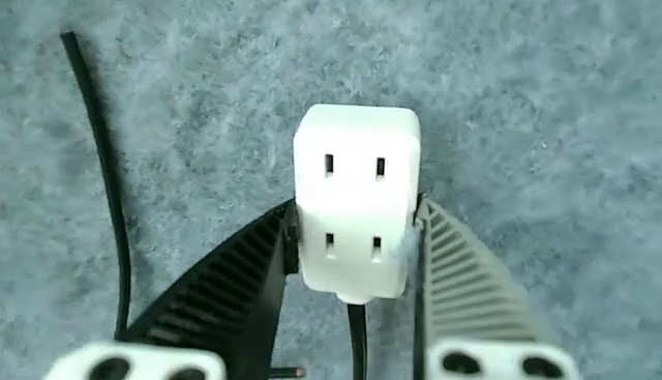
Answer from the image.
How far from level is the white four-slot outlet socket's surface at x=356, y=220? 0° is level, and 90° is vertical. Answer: 10°.
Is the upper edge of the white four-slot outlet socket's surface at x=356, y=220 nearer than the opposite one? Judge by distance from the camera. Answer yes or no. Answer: Yes.
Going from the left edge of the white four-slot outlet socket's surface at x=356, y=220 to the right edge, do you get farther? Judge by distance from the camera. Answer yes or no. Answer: No.
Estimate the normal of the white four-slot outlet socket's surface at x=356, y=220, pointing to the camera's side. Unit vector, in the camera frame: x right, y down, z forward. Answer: (-0.22, 0.48, -0.85)
